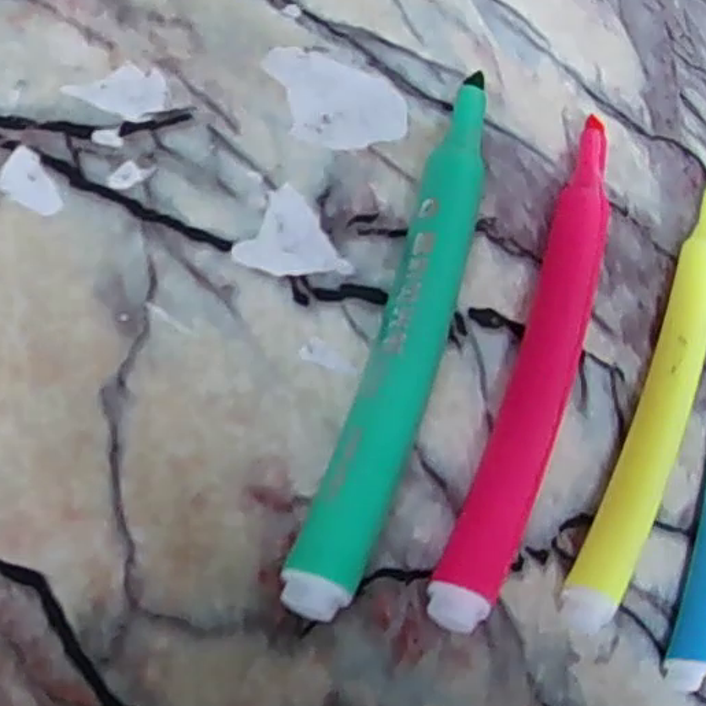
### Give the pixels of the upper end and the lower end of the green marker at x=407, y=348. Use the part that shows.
x=473, y=71 and x=299, y=614

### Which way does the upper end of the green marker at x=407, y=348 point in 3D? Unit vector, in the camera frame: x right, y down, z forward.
x=0.33, y=-0.87, z=0.37

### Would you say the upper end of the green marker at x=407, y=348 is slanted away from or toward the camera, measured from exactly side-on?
Away from the camera.

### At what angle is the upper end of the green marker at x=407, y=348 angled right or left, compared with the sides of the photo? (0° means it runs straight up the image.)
18° right.

